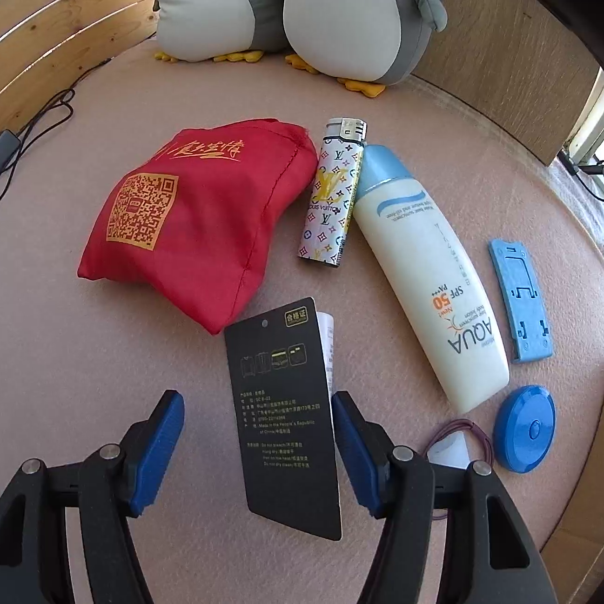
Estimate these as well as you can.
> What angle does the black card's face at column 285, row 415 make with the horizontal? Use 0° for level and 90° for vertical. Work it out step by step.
Normal (right, down, forward): (-0.48, -0.21, -0.85)
Up: (0.02, -0.31, -0.95)
Result: 30 deg.
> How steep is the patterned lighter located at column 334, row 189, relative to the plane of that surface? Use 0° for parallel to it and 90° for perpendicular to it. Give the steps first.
Ends: upper column 348, row 116; lower column 318, row 262
Axis, lower to upper (right, down, forward): (0.25, -0.97, -0.08)
Other normal: (-0.48, -0.21, -0.85)
Result: 9 deg.
